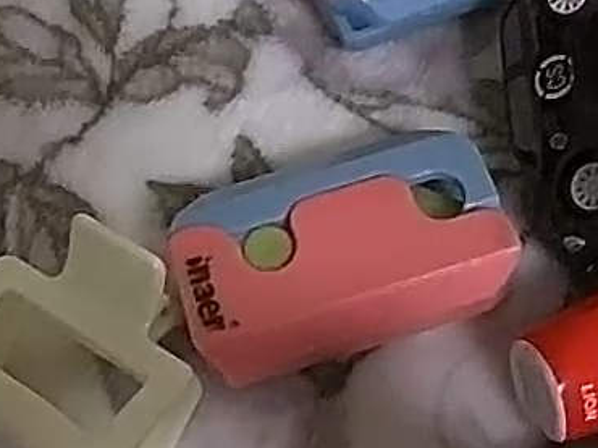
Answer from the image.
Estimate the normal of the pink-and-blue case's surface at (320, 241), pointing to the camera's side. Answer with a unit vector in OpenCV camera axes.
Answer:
x=-0.07, y=-0.49, z=-0.87
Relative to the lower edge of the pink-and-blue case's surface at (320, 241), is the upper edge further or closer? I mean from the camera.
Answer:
Further.
